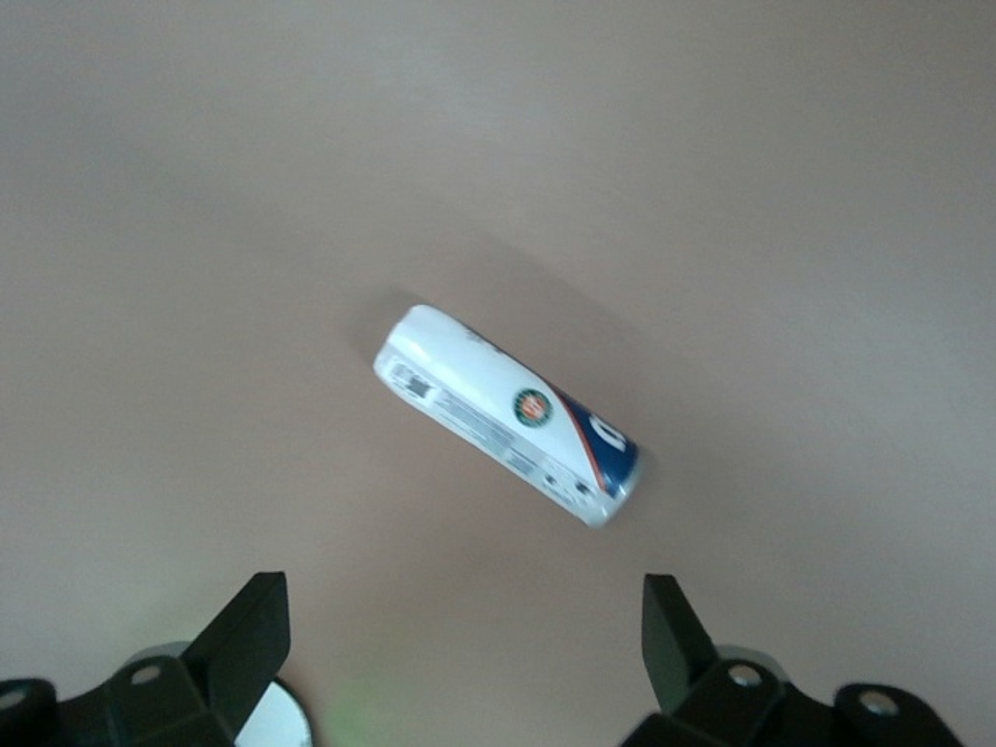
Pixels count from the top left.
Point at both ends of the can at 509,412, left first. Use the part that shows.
392,329 and 628,497
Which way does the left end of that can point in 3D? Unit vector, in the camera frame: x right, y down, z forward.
[-0.81, -0.58, -0.12]
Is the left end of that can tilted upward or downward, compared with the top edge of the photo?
Upward.
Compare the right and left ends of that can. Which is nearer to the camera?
The left end.
